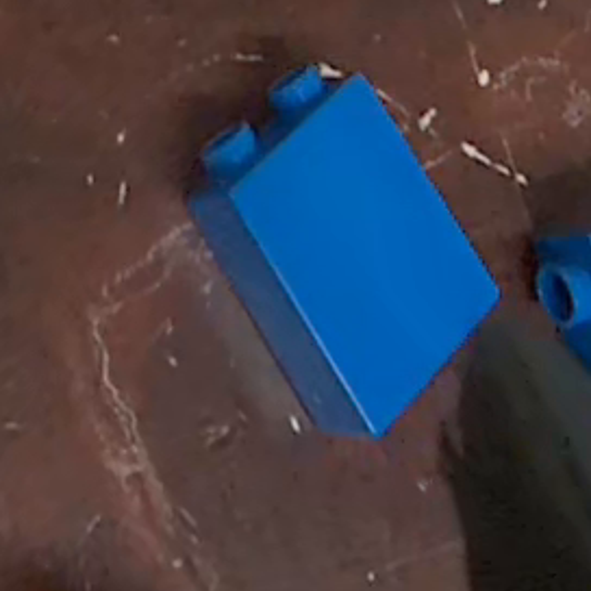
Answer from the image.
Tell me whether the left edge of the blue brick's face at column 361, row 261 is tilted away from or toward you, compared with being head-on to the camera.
toward

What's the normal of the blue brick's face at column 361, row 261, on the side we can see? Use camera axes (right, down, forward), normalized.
[0.50, -0.04, -0.87]

